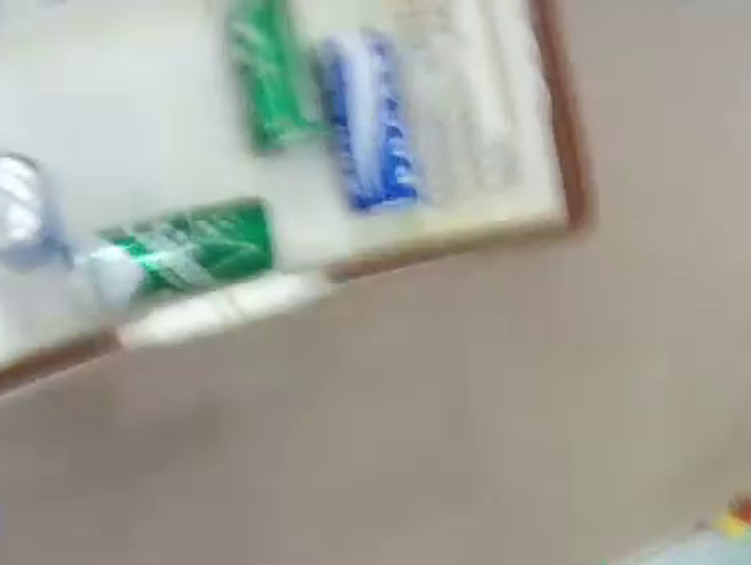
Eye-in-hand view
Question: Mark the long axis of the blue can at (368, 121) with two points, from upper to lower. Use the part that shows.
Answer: (348, 32) and (388, 210)

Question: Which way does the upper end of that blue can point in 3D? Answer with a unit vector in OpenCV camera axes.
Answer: (-0.22, -0.97, -0.02)

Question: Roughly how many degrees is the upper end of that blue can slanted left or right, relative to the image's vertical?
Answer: 12 deg left

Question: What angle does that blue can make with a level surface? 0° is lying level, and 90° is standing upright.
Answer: 1 deg

